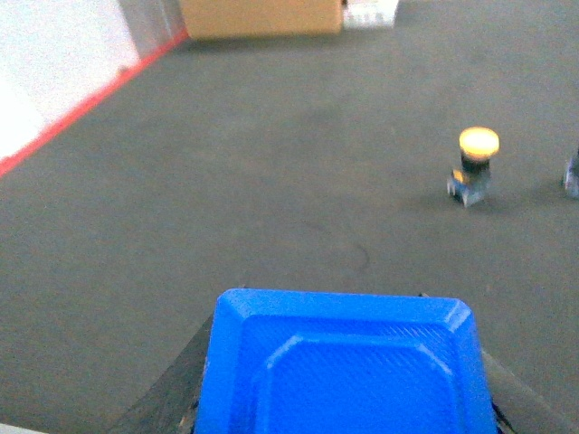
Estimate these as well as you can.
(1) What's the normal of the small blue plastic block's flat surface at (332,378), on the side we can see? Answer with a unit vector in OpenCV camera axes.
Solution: [0.00, -0.42, -0.91]
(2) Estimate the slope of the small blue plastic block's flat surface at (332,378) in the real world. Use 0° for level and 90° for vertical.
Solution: 25°
